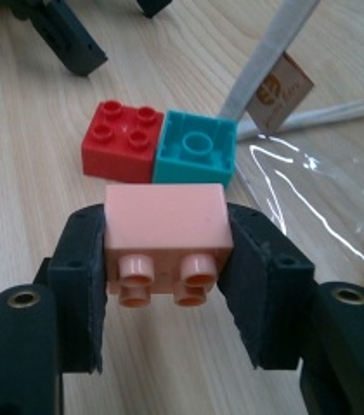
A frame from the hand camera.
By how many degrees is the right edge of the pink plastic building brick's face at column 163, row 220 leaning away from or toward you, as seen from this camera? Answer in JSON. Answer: {"direction": "away", "degrees": 5}
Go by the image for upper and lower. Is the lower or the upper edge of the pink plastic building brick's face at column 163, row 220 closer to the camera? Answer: Lower
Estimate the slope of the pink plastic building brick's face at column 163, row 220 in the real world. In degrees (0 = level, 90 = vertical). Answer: 3°
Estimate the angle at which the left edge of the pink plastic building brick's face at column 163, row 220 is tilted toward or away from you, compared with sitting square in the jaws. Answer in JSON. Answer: {"direction": "none", "degrees": 0}
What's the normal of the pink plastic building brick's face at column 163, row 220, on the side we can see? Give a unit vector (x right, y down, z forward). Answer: [0.11, -0.59, -0.80]
